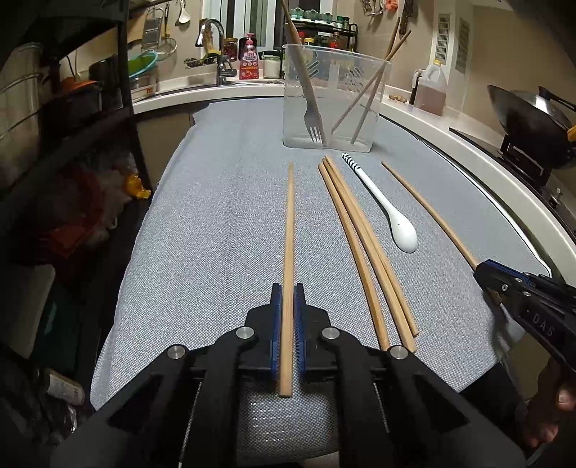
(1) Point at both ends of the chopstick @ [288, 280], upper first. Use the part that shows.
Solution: [291, 162] and [285, 397]
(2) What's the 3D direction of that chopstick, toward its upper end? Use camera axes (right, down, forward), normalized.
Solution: (0.02, -0.66, 0.75)
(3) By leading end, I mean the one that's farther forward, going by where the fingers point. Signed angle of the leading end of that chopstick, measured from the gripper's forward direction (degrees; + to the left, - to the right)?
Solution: -2
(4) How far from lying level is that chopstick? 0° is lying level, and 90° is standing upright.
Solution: 2°
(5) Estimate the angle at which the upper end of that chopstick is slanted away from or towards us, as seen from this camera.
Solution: 51° away from us
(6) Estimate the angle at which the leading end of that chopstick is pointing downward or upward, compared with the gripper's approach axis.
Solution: 26° upward
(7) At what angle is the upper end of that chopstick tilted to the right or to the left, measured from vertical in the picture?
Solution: 2° to the right
